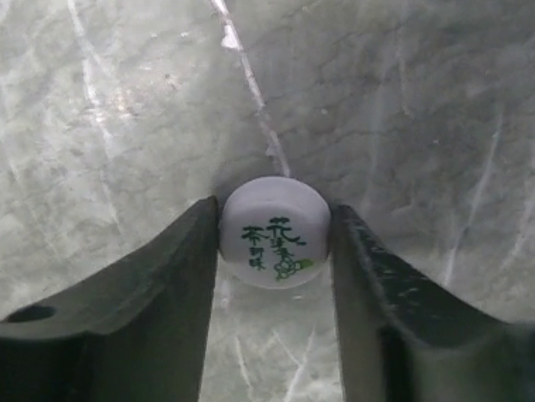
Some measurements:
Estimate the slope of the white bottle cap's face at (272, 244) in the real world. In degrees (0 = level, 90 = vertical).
9 degrees
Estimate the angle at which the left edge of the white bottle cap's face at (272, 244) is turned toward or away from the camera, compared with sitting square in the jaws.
2 degrees away from the camera
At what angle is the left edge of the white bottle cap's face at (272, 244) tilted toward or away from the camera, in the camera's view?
6 degrees away from the camera
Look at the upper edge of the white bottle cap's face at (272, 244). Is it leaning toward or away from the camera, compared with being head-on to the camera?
Toward the camera
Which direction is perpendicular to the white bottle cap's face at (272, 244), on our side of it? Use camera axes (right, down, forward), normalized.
[-0.10, 0.42, -0.90]
